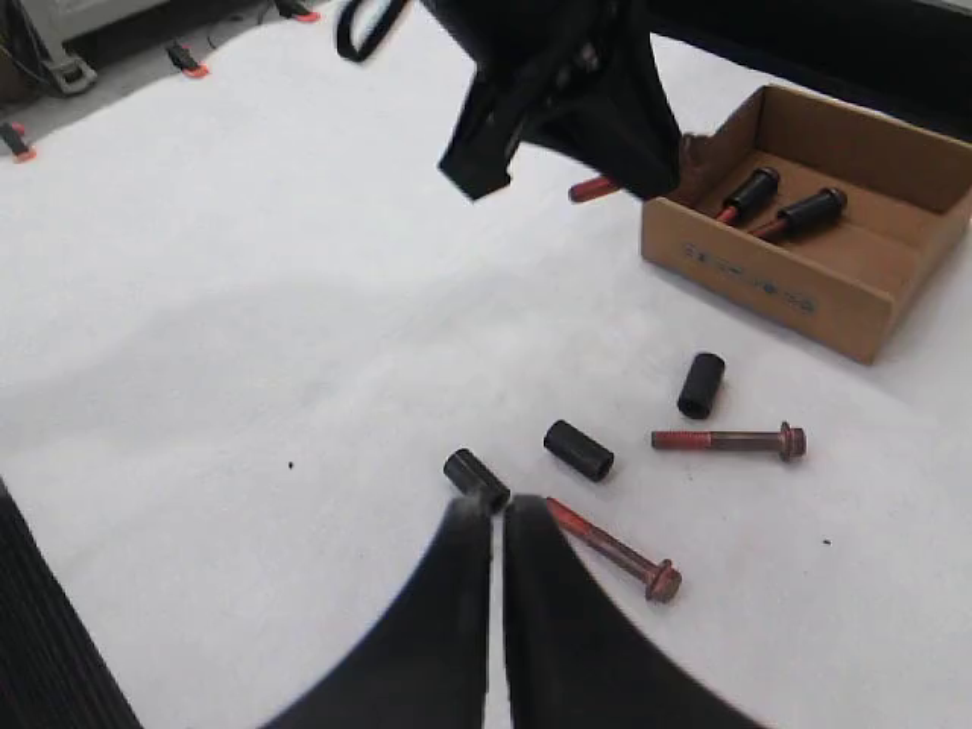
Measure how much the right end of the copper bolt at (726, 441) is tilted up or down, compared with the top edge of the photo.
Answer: 1° down
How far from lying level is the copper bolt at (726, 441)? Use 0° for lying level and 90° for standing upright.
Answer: 2°
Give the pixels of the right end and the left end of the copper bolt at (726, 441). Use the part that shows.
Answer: (805, 443) and (652, 439)
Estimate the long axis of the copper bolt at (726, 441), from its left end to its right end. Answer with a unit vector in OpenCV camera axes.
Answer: (0.98, 0.00, -0.18)
